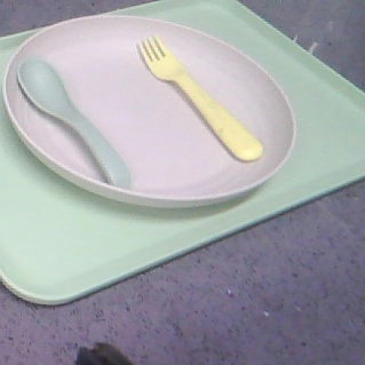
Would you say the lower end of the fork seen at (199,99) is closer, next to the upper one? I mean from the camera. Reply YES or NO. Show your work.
Ends: lower (258,158); upper (142,40)
Axis, upper to lower (right, down, forward): [0.52, 0.67, -0.53]
Result: YES
